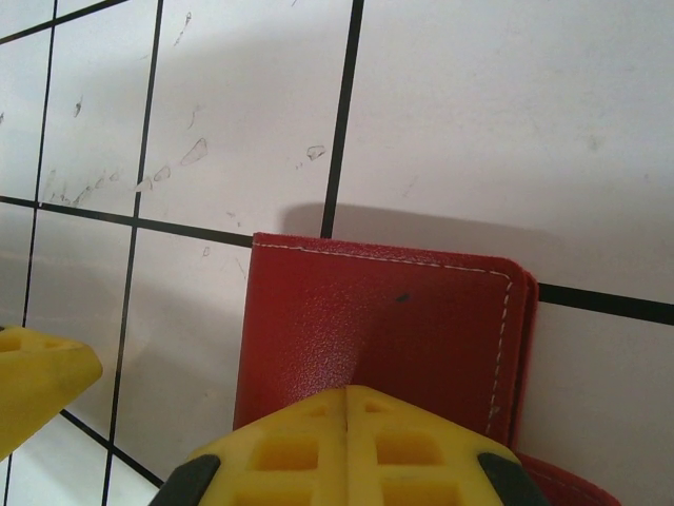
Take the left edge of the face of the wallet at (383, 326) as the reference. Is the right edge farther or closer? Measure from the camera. Closer.
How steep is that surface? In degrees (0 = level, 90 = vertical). 2 degrees.
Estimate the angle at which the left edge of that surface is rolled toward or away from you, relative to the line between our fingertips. Away by 31 degrees.
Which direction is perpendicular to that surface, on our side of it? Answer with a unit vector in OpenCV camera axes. (-0.52, -0.02, -0.85)
